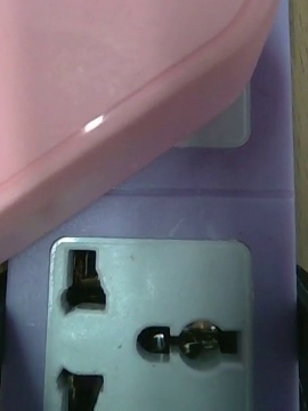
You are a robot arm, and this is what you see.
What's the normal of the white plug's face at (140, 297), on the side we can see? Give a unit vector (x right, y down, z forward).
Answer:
x=0.01, y=0.01, z=-1.00
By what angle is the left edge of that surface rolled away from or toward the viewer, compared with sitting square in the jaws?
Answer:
0 degrees.
